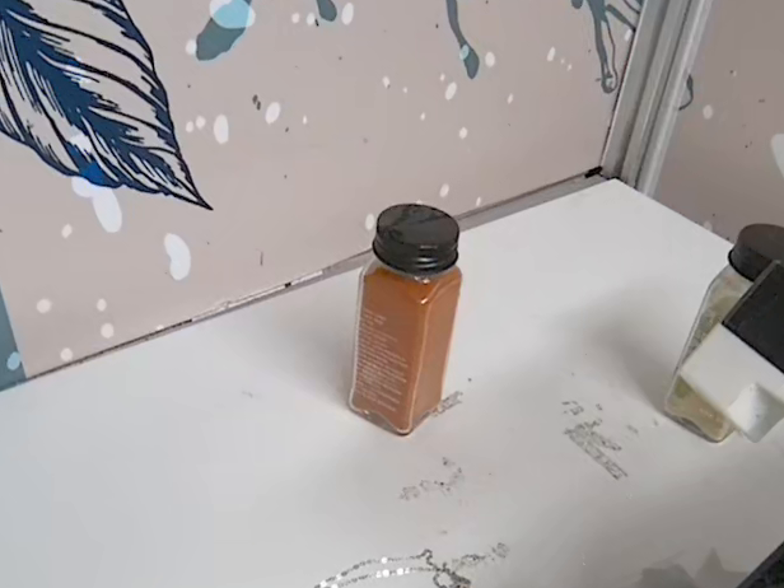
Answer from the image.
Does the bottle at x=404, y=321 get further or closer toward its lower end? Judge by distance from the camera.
further
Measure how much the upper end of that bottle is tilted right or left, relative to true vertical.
left by 1 deg
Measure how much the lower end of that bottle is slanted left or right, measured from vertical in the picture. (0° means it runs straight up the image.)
left by 7 deg
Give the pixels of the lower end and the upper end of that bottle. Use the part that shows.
x=390, y=432 and x=419, y=204
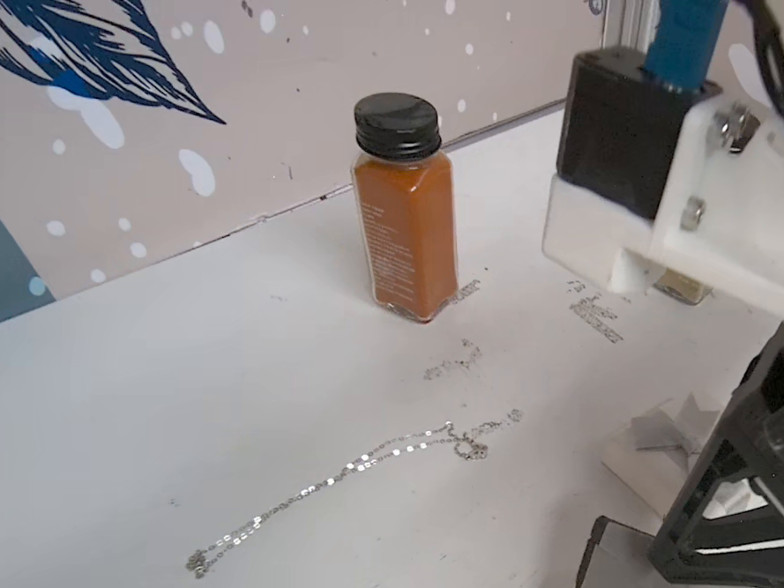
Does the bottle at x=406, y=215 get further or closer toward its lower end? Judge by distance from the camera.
further
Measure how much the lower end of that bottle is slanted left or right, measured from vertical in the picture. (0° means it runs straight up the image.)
right by 8 deg
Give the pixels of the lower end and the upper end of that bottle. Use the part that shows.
x=420, y=322 and x=389, y=93
